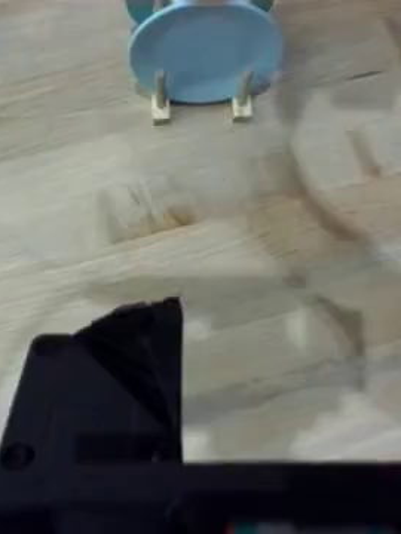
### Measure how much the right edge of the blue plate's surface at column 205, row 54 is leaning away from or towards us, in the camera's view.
Away by 5 degrees

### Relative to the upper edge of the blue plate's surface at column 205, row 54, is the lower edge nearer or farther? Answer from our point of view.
Farther

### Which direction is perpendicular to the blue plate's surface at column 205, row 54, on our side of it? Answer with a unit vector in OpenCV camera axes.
[0.04, 0.96, -0.28]

